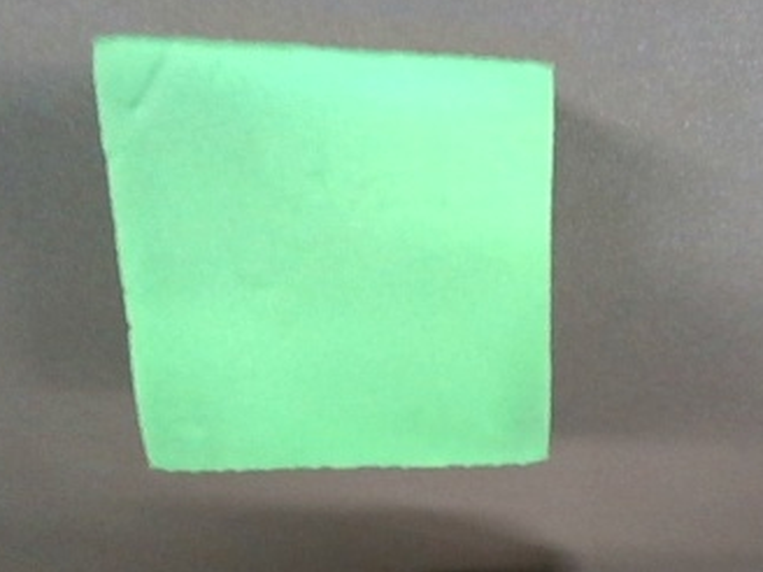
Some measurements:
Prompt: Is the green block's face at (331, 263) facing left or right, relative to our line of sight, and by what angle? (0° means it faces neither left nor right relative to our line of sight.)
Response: Left by 5°

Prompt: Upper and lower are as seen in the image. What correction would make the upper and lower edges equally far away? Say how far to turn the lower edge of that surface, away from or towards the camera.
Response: Turn it towards the camera by 4°

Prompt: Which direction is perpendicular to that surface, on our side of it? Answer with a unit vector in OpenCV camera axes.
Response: (-0.03, 0.09, -1.00)

